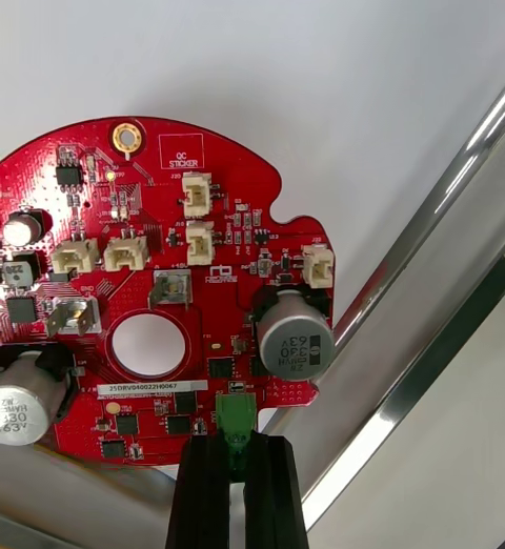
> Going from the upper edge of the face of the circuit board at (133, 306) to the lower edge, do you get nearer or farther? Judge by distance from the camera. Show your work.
Normal (right, down, forward): [0.10, 0.33, -0.94]
Result: Farther
